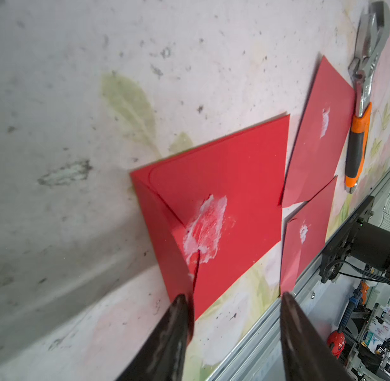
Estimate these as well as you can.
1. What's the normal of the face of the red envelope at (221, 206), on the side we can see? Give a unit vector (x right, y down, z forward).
x=0.56, y=0.35, z=-0.75
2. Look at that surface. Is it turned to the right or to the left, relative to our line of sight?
right
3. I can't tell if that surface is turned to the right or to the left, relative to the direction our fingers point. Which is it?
right
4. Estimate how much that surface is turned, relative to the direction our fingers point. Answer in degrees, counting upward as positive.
0
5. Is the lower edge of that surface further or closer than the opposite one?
further
